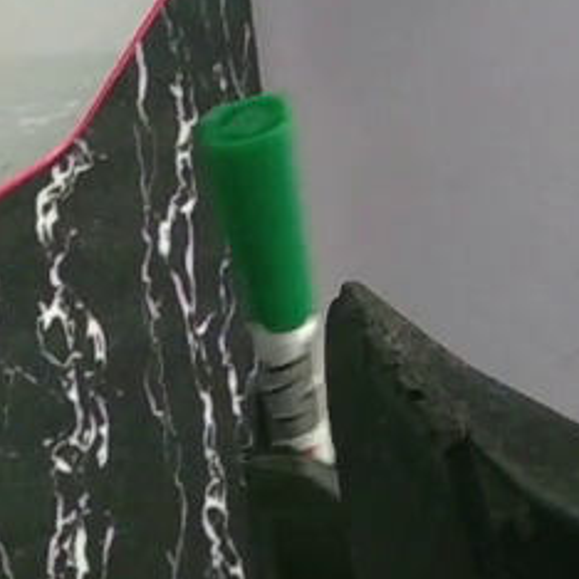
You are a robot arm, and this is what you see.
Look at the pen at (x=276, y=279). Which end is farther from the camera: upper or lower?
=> lower
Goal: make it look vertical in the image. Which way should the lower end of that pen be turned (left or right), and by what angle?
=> turn it 10° left
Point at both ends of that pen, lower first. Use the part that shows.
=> (x=309, y=467) and (x=245, y=97)
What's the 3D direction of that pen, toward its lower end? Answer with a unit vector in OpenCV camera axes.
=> (0.11, 0.67, 0.74)
